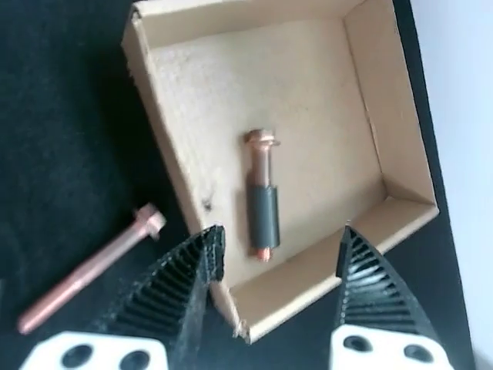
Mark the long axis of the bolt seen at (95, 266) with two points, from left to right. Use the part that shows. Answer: (17, 329) and (160, 213)
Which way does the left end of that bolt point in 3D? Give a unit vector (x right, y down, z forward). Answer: (-0.71, 0.62, -0.32)
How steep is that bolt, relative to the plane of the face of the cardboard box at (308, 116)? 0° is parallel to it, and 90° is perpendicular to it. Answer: 5°
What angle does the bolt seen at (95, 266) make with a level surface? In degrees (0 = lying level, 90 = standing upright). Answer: 5°
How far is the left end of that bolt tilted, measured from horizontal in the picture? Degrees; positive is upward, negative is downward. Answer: -39
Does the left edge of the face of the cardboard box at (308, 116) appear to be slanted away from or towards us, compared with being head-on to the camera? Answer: Towards us
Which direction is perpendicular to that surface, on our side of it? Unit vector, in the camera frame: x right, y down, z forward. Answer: (0.52, 0.00, -0.85)
